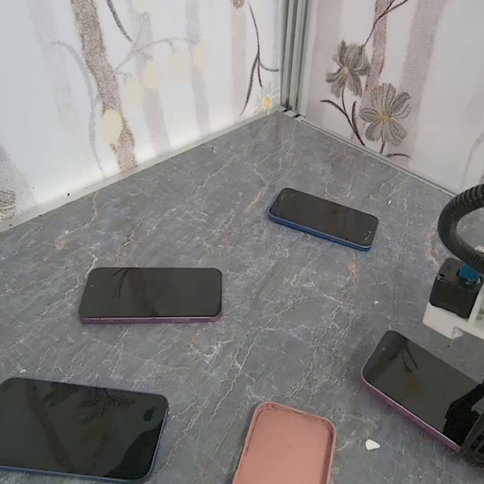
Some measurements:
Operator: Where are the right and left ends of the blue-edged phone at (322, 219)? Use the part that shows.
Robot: (374, 237) and (271, 201)
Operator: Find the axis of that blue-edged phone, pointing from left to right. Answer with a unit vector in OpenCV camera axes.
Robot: [0.89, 0.32, -0.32]
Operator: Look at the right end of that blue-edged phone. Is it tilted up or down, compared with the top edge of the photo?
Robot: down
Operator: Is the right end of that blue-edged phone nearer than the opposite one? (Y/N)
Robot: Y
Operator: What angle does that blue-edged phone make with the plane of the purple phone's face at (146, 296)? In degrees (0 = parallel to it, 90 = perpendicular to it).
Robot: 1 deg
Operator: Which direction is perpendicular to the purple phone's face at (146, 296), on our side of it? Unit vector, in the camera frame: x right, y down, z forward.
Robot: [0.05, -0.76, -0.65]
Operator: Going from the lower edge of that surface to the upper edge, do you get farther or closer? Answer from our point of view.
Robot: farther
